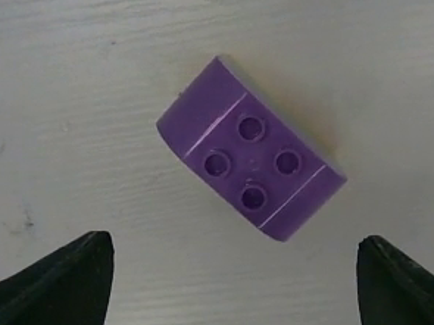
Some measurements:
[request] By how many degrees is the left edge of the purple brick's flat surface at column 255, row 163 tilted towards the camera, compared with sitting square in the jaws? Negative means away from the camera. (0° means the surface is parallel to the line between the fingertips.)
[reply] 1
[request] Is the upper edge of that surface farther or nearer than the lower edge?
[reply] nearer
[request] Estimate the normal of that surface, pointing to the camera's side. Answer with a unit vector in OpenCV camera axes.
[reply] [-0.04, 0.20, -0.98]
